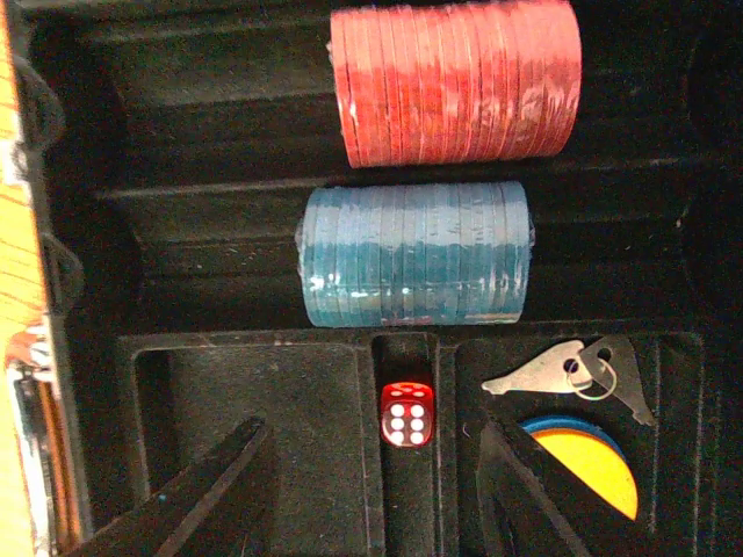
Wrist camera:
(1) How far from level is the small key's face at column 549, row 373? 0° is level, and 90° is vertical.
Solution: 0°
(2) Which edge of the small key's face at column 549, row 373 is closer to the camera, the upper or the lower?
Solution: upper
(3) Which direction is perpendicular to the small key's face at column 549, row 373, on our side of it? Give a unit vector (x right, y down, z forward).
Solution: (-0.08, 0.15, -0.99)
